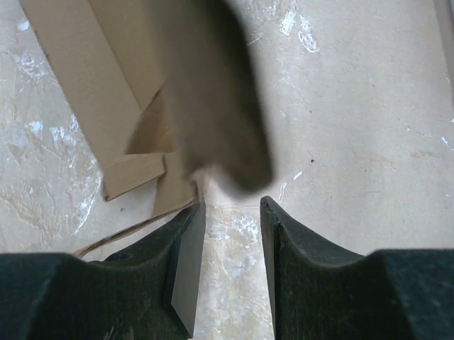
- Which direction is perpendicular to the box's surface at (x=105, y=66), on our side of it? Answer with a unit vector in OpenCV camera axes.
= [0.08, -0.08, -0.99]
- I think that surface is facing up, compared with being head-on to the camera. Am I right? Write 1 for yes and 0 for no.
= 1
